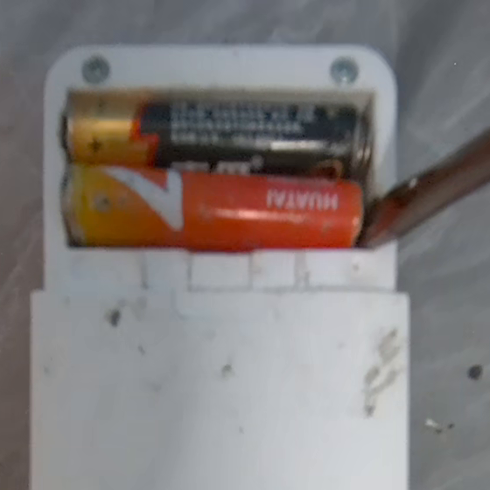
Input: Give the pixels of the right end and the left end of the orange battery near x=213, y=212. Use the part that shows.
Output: x=362, y=217 and x=62, y=206
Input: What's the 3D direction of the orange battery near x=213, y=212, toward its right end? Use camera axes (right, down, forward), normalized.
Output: x=1.00, y=0.04, z=0.03
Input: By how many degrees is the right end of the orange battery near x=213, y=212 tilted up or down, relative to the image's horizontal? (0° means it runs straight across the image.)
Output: 2 deg down
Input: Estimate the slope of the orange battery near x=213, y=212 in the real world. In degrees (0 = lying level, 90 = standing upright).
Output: 23 deg
